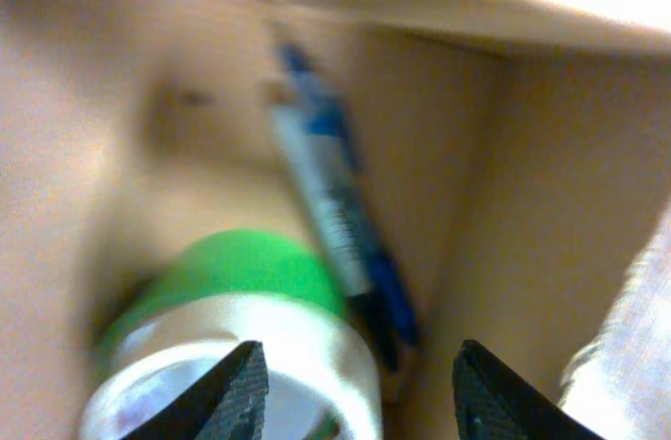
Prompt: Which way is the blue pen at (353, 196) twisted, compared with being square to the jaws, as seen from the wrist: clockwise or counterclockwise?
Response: counterclockwise

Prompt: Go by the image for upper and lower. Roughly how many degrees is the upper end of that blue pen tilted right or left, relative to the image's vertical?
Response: left by 21 degrees

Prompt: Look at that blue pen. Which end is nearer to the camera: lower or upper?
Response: upper

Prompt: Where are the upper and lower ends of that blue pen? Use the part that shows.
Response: (292, 38) and (410, 345)

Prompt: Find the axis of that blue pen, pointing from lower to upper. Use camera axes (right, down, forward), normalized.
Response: [-0.36, -0.88, -0.32]

